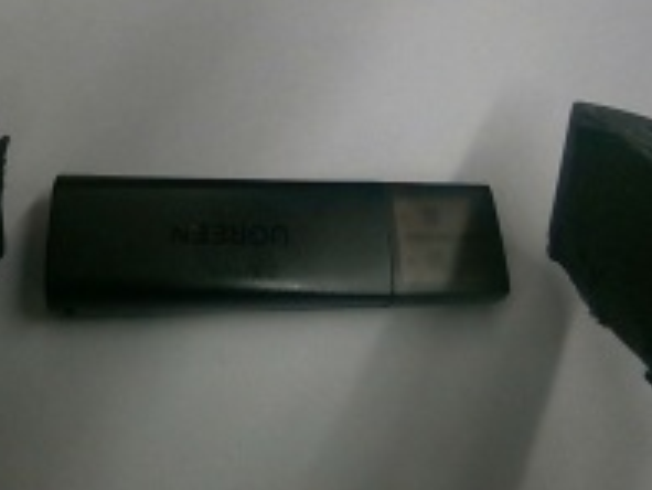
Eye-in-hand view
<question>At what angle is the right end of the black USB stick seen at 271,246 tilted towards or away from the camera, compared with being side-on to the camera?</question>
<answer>8 degrees away</answer>
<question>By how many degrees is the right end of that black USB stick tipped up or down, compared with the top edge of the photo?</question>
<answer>0 degrees</answer>
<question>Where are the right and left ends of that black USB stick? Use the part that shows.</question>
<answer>505,245 and 47,246</answer>
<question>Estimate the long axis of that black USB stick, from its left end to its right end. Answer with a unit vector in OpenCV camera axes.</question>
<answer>[0.98, -0.02, 0.20]</answer>
